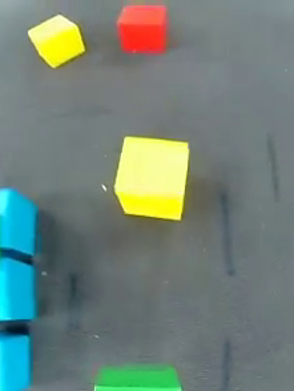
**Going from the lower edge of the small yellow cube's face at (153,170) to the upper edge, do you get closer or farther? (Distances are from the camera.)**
Farther

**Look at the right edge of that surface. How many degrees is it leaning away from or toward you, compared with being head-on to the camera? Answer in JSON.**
{"direction": "toward", "degrees": 3}

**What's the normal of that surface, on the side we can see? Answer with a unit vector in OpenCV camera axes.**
[-0.08, -0.34, -0.94]

